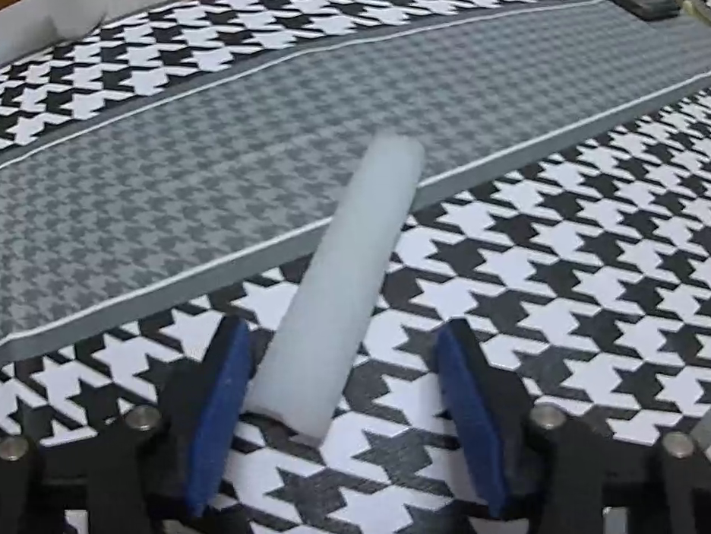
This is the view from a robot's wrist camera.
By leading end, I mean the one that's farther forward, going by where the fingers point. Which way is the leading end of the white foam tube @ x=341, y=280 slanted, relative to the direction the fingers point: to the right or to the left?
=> Right
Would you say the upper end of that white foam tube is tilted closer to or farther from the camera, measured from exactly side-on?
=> Farther
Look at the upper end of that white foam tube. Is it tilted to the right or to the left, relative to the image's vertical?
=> Right
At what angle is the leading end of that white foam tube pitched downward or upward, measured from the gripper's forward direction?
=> Up by 36 deg
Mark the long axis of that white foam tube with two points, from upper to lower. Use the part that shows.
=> x=401, y=134 and x=280, y=425
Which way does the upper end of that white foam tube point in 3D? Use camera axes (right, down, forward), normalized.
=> x=0.32, y=-0.80, z=0.50
